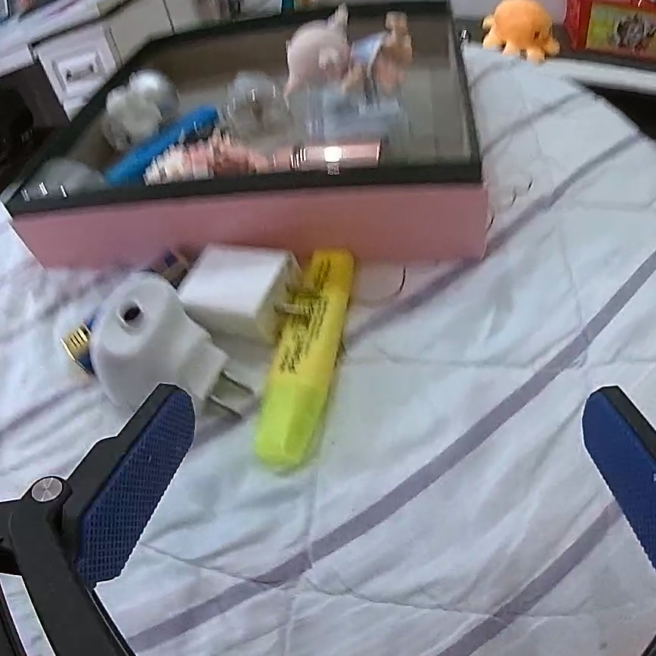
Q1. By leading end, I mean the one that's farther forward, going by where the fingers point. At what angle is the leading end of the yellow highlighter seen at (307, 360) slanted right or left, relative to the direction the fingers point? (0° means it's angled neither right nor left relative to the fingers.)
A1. 10 deg right

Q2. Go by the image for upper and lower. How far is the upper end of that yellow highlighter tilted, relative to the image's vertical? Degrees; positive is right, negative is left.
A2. 15

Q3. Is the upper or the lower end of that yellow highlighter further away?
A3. upper

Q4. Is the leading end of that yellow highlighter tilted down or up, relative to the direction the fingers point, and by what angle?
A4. 35 deg up

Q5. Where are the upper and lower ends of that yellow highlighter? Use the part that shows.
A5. (338, 247) and (279, 473)

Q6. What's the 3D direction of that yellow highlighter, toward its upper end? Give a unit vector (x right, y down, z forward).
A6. [0.21, -0.84, 0.50]

